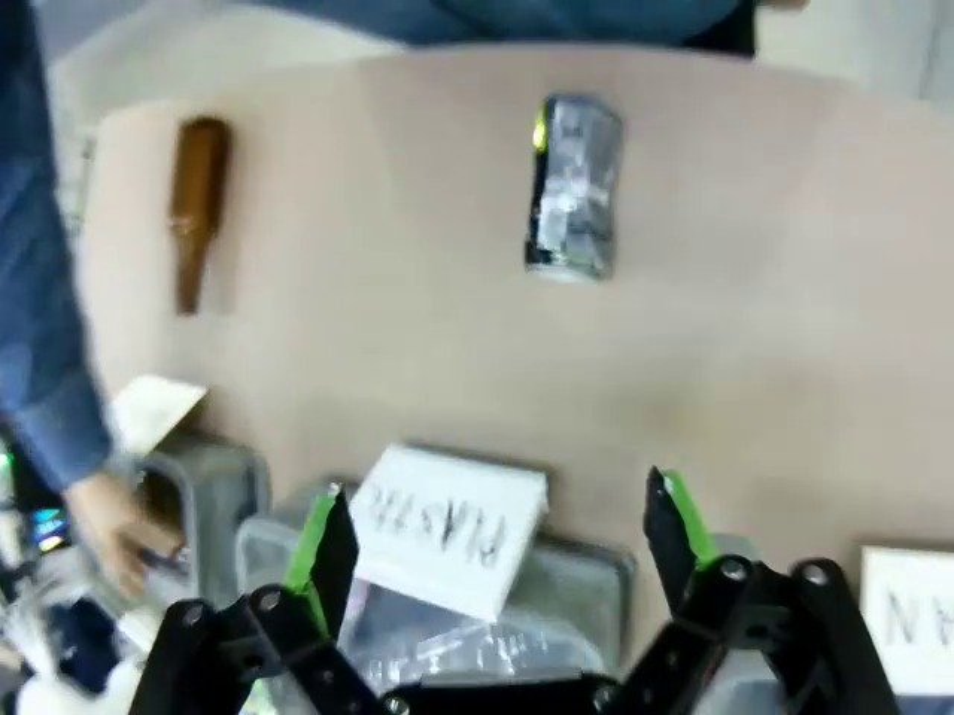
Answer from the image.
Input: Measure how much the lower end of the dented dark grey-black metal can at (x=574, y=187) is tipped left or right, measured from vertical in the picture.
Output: 4° left
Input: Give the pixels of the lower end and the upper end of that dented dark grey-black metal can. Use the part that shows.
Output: (x=567, y=281) and (x=580, y=94)
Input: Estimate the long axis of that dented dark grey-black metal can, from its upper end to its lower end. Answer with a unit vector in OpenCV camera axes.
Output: x=-0.09, y=0.99, z=0.12
